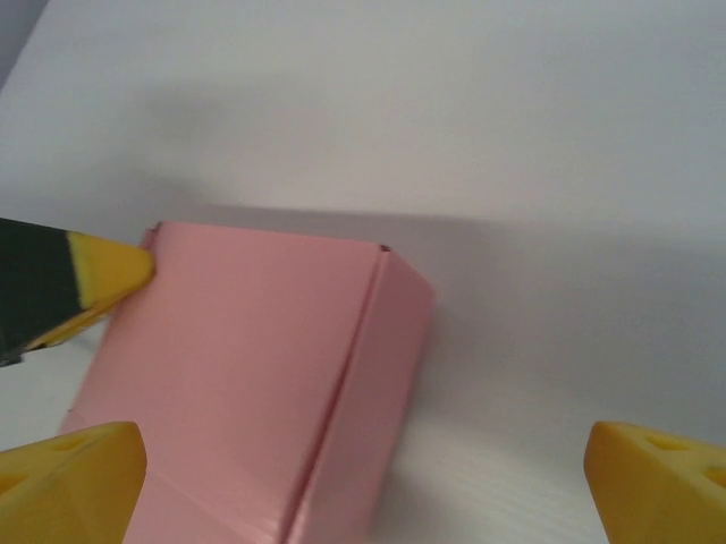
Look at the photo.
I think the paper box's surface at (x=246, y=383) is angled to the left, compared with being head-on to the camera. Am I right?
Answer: yes
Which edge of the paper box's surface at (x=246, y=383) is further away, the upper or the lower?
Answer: upper
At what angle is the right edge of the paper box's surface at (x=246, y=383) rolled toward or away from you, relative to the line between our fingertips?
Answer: 30 deg toward
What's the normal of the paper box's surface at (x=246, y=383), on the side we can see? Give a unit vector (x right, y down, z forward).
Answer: [-0.51, -0.34, -0.79]
